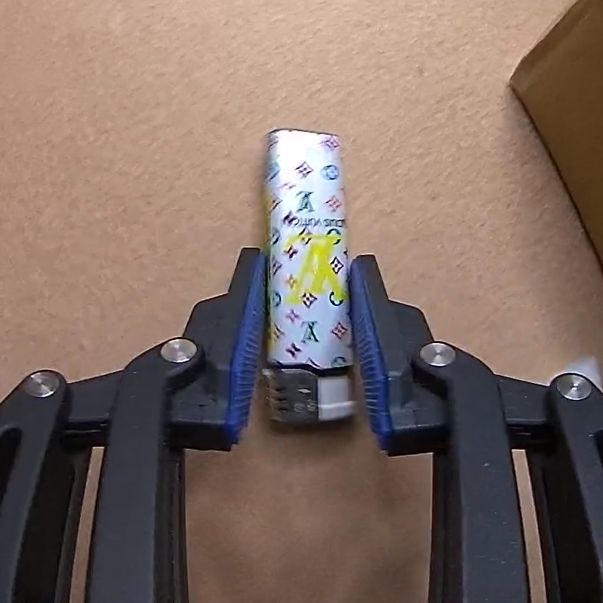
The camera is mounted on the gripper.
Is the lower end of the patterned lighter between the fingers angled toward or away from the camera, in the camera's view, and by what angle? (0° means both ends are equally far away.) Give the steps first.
Ends: lower x=310, y=422; upper x=303, y=129
Axis, upper to lower (right, down, forward): (0.02, 1.00, -0.07)
Result: toward by 8 degrees
